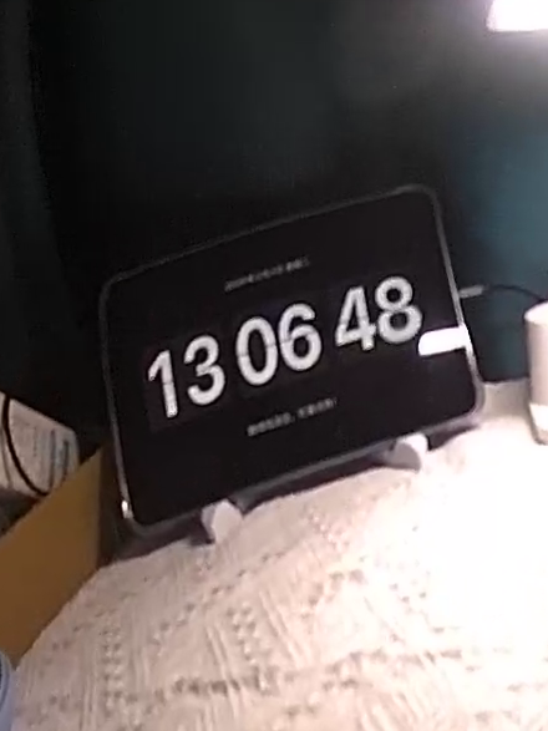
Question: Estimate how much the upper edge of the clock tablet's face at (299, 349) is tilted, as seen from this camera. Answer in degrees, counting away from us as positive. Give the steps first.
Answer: Normal (right, down, forward): x=-0.15, y=-0.32, z=-0.94
Result: 20

